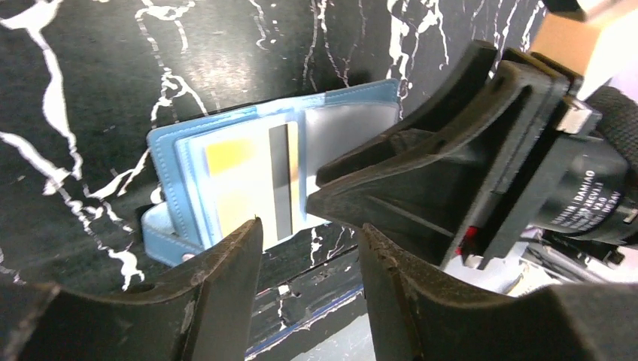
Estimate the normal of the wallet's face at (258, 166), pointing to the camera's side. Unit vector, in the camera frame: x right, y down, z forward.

[0.58, 0.42, -0.70]

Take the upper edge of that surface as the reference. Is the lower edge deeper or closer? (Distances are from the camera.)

Deeper

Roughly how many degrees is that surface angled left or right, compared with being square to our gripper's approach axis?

Right by 36 degrees

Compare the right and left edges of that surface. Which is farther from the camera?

Right

